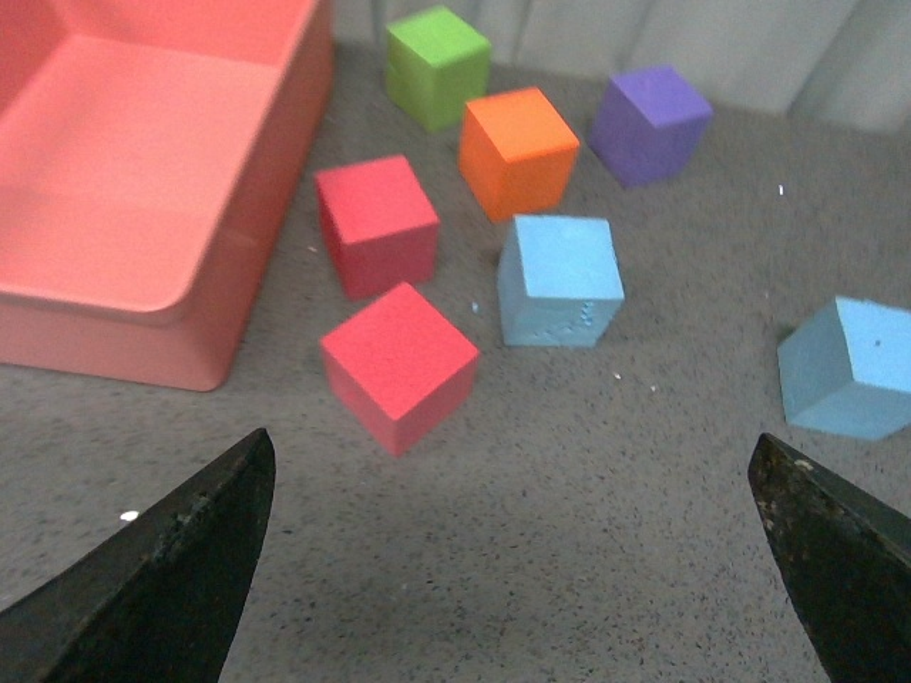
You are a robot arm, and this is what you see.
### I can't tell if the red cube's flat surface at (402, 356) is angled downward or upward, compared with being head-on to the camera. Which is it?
Up.

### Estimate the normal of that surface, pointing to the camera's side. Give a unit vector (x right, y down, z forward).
x=0.12, y=-0.51, z=-0.85

